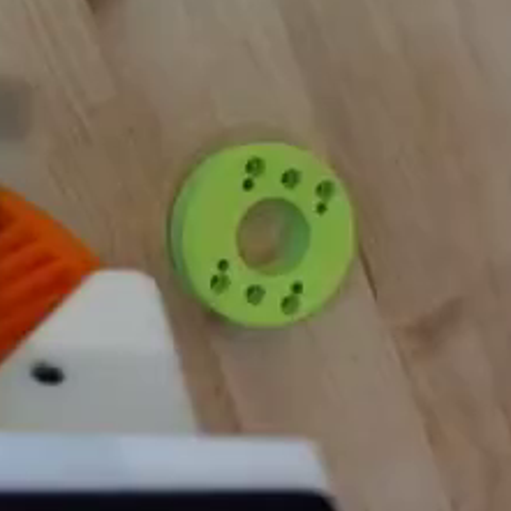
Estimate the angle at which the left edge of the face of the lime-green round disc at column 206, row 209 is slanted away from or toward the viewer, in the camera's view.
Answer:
toward by 27 degrees
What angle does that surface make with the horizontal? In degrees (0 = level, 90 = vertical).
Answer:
1 degree
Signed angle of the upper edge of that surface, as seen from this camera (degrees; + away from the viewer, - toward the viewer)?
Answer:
-8
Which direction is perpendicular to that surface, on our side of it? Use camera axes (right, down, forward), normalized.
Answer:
(0.49, 0.17, -0.86)
